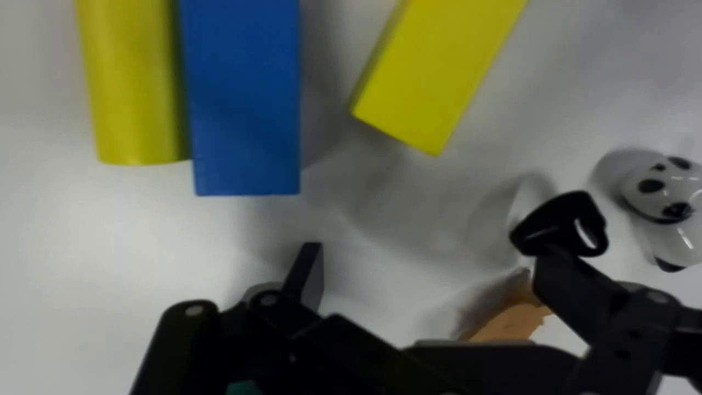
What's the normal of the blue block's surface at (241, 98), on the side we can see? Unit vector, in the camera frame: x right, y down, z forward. [0.05, 0.29, -0.96]
